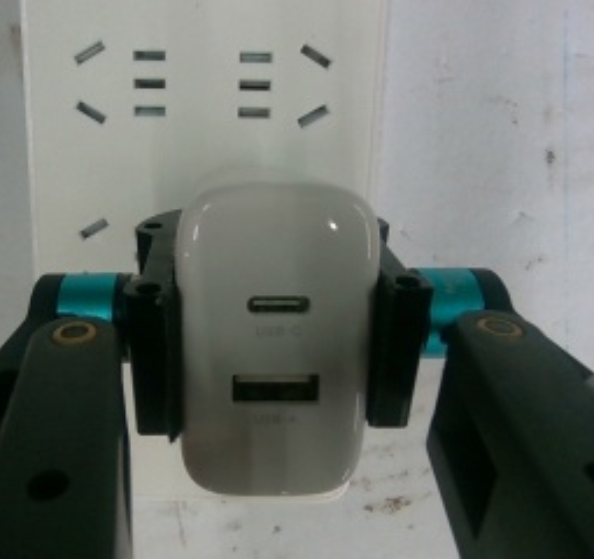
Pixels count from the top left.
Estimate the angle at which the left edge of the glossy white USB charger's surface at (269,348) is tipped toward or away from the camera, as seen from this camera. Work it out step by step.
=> Normal (right, down, forward): (0.13, 0.24, -0.96)
Result: Toward by 5 degrees
